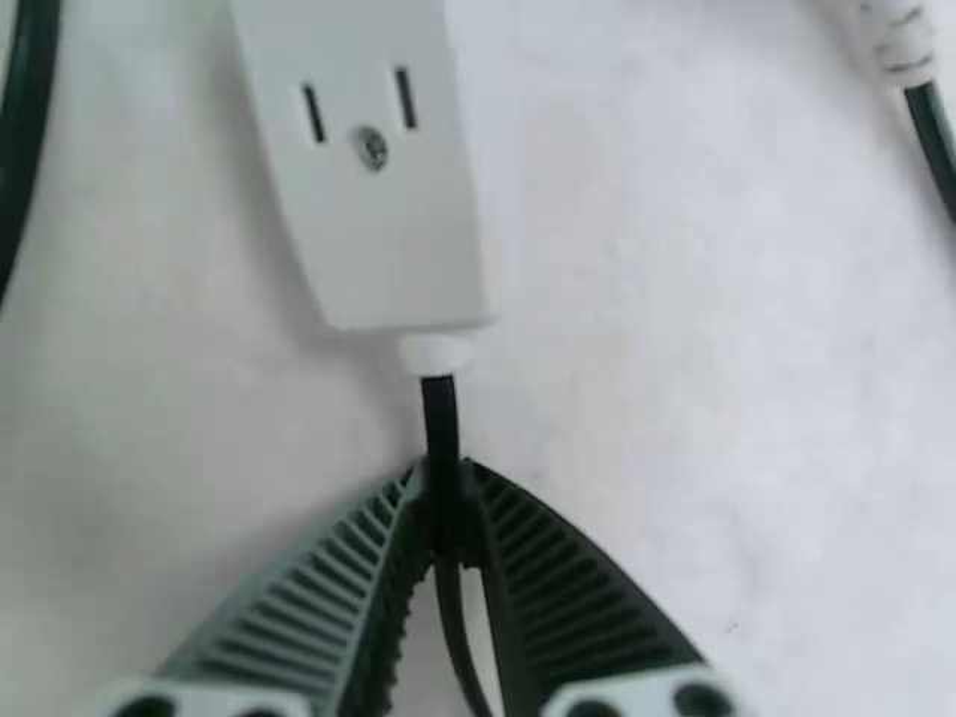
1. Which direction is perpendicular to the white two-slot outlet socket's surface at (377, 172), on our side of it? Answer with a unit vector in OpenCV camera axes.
(-0.13, 0.49, -0.86)
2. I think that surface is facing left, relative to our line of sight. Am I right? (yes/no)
Yes.
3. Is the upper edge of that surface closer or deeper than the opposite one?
Closer.
